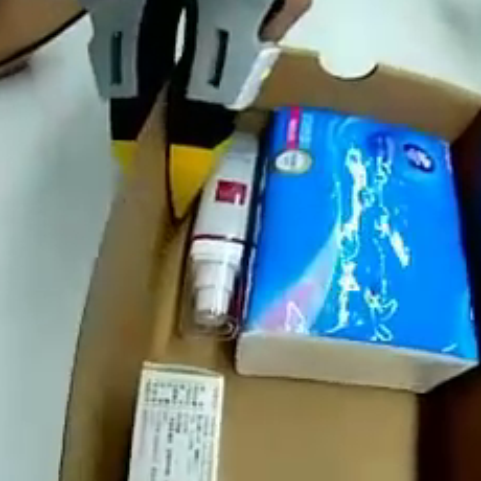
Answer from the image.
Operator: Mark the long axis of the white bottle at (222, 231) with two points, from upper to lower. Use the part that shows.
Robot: (243, 133) and (205, 331)
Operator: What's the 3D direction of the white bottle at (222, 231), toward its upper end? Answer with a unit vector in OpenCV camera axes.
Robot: [0.13, -0.85, 0.51]
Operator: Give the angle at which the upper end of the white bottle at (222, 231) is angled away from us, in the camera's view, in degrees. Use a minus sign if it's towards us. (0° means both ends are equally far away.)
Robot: 33
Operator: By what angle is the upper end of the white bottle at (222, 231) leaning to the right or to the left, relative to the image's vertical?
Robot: 11 degrees right
